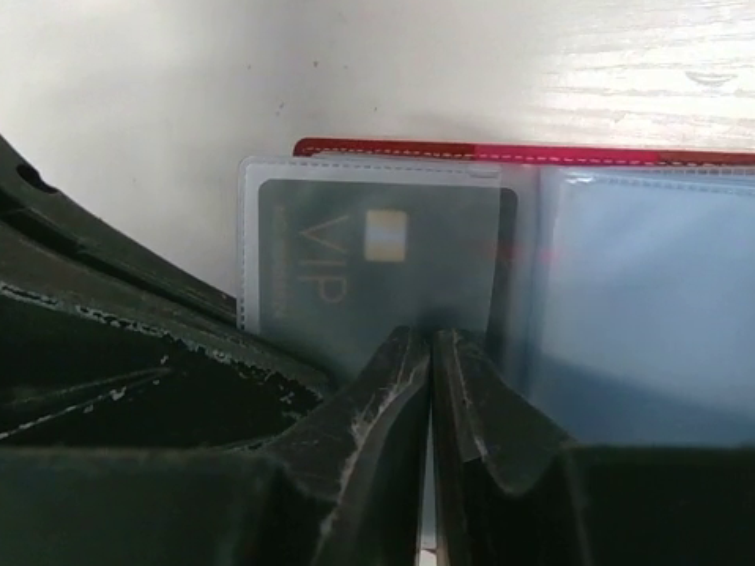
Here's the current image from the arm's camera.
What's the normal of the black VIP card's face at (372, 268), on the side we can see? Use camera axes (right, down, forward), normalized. x=-0.25, y=0.07, z=-0.97
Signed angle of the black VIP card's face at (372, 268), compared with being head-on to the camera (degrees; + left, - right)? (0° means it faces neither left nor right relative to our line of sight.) 15
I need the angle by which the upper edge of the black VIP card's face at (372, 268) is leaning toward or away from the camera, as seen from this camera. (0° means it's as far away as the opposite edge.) 3 deg toward
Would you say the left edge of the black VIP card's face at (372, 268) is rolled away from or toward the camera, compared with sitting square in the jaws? Away
